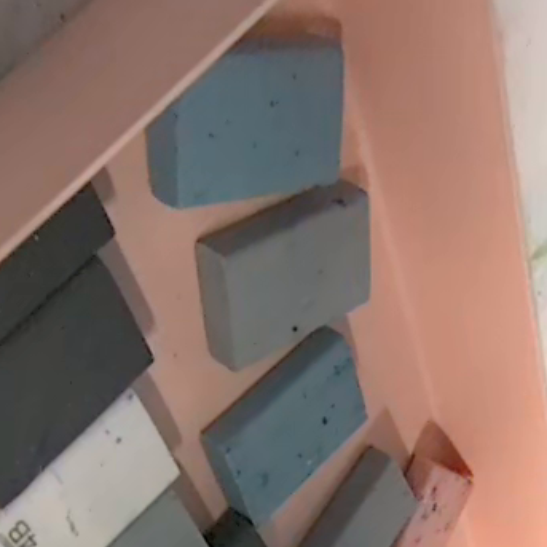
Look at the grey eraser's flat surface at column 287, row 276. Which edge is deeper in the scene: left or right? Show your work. Normal (right, down, forward): [0.65, 0.30, -0.69]
Result: right
